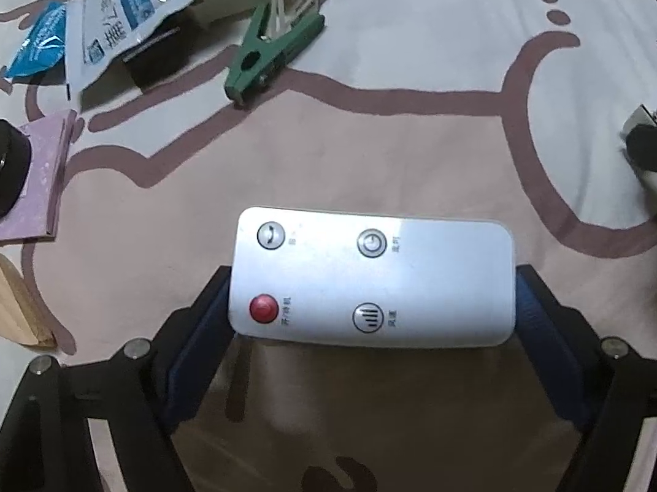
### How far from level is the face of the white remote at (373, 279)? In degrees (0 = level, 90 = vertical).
2°

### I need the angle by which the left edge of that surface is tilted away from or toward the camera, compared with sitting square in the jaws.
Toward the camera by 1°

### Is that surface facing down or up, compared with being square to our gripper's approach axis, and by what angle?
Up by 37°

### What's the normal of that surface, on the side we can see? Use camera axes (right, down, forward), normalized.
x=-0.08, y=-0.18, z=-0.98

